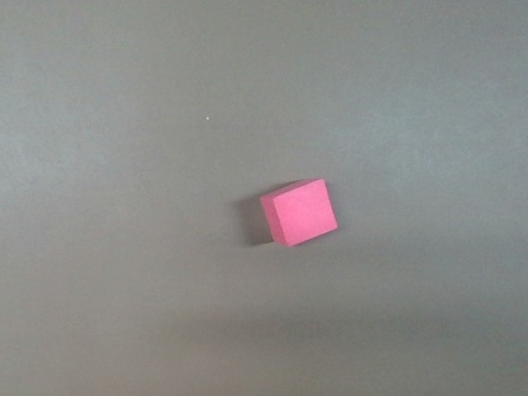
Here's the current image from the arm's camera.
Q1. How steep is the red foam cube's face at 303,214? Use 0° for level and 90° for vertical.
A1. 0 degrees.

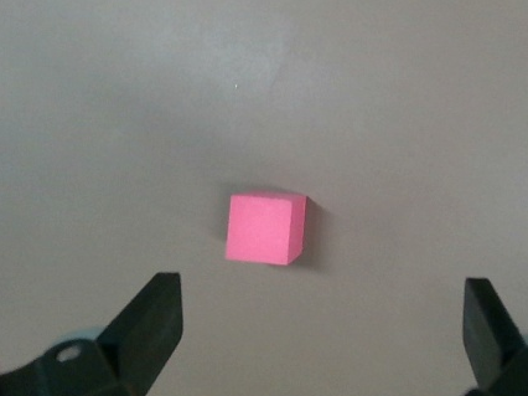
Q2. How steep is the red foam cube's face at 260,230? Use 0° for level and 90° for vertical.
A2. 0 degrees.

